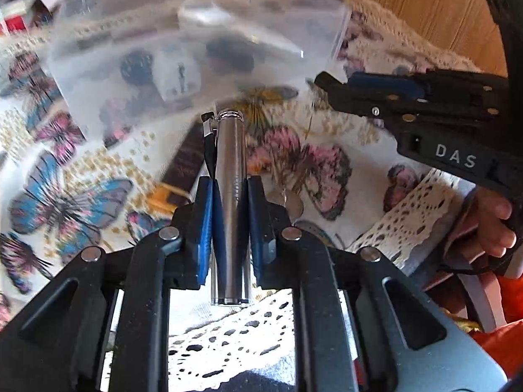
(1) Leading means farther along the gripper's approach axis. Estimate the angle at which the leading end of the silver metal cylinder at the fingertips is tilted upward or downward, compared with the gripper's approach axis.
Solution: Up by 31°
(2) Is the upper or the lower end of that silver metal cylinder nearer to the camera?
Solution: Lower
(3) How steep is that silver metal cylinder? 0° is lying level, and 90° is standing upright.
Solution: 1°
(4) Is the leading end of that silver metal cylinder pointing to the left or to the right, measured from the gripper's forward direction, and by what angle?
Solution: Left by 1°
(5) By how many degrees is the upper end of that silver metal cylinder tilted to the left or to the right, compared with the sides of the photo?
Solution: Left by 1°
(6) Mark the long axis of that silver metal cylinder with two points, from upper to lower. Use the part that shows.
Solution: x=229, y=109 and x=232, y=304
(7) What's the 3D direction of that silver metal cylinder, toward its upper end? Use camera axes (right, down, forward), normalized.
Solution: [-0.08, -0.89, 0.45]
